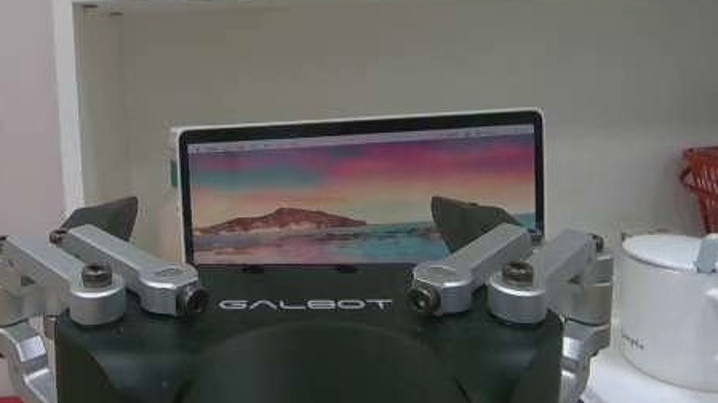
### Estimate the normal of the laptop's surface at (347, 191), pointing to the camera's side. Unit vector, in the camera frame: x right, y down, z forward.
(0.22, 0.26, -0.94)

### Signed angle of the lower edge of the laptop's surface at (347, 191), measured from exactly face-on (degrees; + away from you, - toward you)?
14

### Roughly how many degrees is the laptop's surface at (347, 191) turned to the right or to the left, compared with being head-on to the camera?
12° right.

